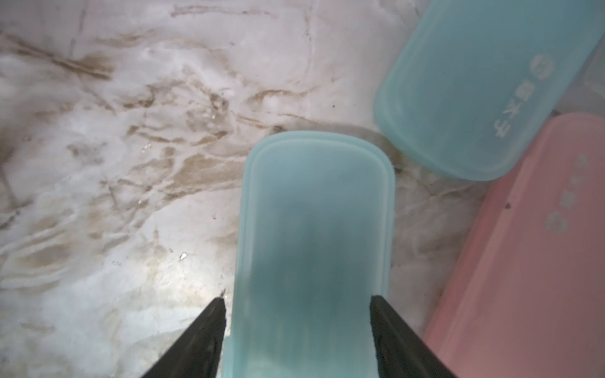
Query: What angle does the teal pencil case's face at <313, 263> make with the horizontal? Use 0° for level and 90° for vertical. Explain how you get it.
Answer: Normal (right, down, forward): x=0.03, y=-0.01, z=-1.00
Up: x=0.04, y=0.00, z=-1.00
Result: 1°
